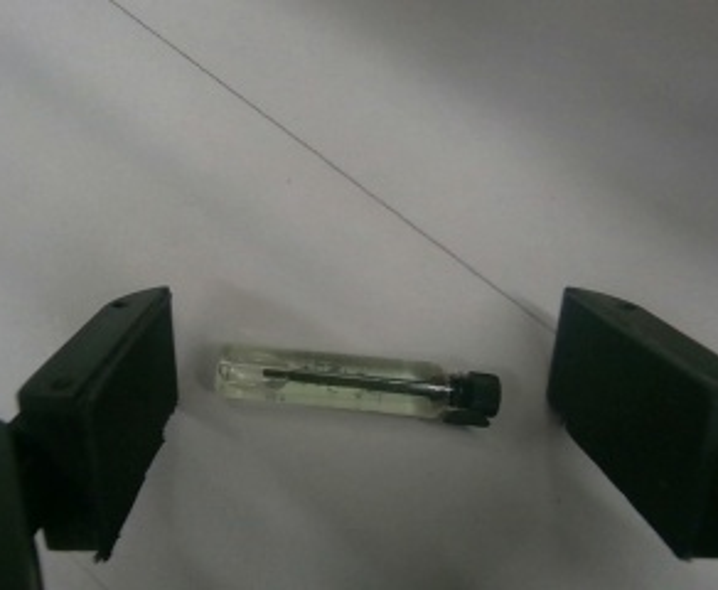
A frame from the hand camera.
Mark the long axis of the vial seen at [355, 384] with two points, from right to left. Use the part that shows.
[500, 400] and [217, 369]
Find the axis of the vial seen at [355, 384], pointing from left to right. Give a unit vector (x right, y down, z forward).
(0.99, 0.09, -0.05)
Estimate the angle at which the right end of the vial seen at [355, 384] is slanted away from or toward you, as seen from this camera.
Toward by 3°.
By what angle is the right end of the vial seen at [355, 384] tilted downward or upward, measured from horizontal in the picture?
Down by 6°.
